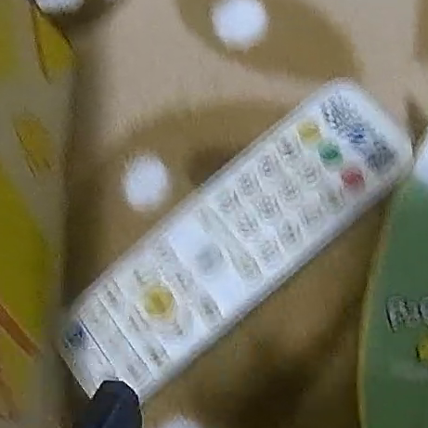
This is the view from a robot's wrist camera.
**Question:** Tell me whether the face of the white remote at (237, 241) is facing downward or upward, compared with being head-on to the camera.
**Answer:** upward

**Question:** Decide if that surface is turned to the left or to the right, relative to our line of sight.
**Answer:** to the left

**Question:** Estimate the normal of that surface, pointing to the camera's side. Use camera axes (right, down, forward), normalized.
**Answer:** (-0.26, -0.24, -0.94)

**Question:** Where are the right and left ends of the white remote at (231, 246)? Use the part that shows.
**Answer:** (391, 113) and (74, 382)

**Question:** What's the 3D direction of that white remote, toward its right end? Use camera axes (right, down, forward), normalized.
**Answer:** (0.76, -0.64, -0.05)

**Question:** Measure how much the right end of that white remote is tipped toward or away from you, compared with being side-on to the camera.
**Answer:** 4° toward me

